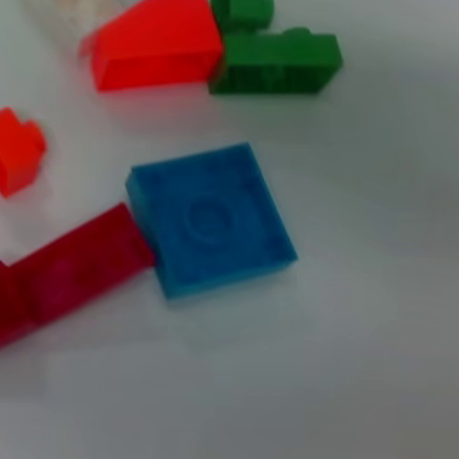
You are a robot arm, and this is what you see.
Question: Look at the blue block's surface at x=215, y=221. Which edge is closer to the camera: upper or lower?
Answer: the lower edge

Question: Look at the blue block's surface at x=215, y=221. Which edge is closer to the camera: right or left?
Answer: the left edge

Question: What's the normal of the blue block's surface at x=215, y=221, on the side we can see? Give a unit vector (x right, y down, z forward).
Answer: x=0.33, y=-0.35, z=-0.88

